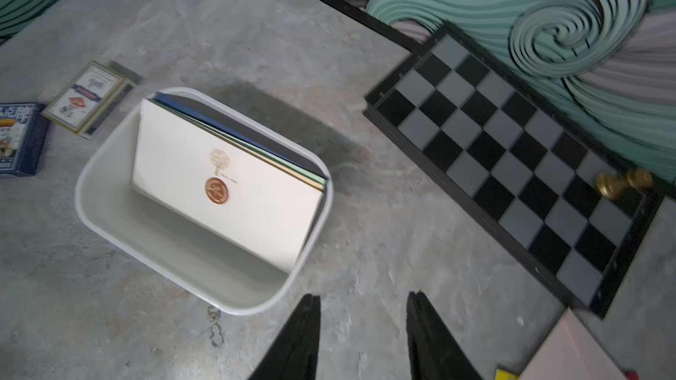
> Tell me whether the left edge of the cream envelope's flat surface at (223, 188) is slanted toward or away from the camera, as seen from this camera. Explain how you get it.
Normal (right, down, forward): x=-0.28, y=0.36, z=-0.89
Result: away
